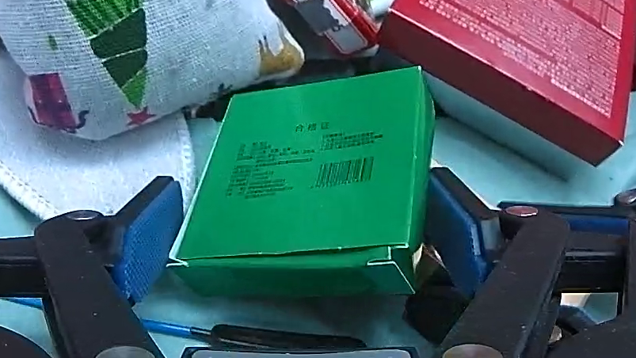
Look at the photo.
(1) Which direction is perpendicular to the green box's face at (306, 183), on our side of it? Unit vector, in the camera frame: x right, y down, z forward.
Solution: x=-0.33, y=-0.64, z=-0.69
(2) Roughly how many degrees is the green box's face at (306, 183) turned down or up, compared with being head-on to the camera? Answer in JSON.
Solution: {"direction": "up", "degrees": 43}
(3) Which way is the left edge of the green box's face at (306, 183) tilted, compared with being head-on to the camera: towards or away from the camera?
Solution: away
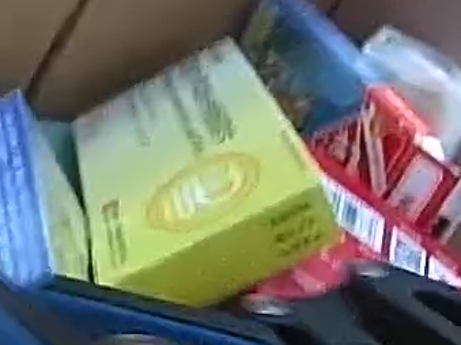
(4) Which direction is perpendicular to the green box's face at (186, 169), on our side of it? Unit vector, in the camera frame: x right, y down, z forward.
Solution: x=-0.39, y=-0.80, z=-0.46
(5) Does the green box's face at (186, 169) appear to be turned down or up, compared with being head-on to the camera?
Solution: up
